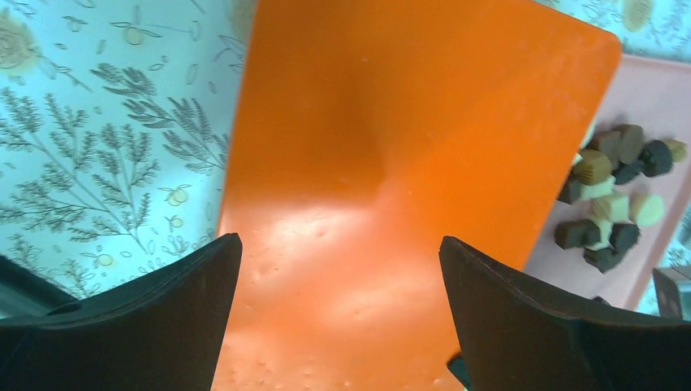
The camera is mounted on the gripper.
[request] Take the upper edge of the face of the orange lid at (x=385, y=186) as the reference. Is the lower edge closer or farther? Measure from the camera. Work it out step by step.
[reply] Normal (right, down, forward): x=0.20, y=0.35, z=-0.92
Result: Farther.
